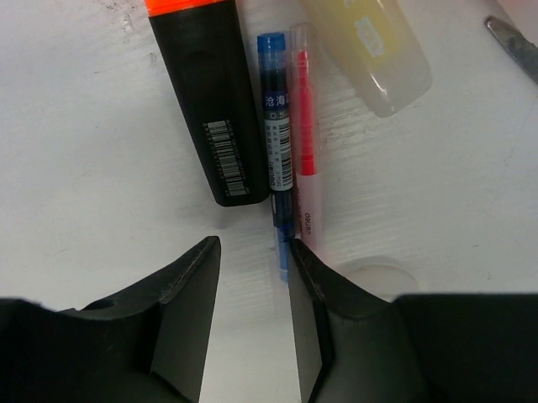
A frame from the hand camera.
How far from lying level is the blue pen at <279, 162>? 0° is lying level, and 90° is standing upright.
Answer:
0 deg
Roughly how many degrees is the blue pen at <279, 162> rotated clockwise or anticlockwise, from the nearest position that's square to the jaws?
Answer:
anticlockwise by 5 deg
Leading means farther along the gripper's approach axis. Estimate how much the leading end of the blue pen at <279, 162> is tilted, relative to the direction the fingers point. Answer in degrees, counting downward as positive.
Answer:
-73
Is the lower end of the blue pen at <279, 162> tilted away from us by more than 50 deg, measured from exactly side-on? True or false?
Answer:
false
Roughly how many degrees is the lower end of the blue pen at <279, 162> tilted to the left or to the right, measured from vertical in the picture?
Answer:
right by 4 deg
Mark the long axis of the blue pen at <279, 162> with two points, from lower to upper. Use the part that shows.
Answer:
<287, 280> and <270, 33>
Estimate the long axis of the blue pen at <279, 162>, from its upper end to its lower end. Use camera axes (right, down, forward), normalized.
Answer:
x=0.08, y=0.84, z=0.54
